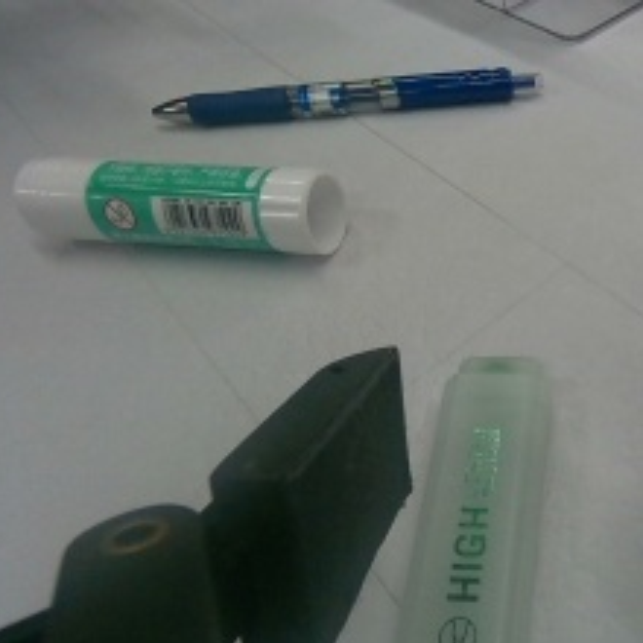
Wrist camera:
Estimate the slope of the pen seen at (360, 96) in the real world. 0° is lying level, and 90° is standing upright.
0°

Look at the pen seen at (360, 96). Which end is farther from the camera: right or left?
left

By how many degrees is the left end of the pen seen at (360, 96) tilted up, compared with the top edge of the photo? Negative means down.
-5

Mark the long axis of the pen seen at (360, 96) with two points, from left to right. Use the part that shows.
(154, 115) and (539, 80)

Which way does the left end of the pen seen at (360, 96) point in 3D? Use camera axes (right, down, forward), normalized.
x=-0.92, y=0.08, z=0.39

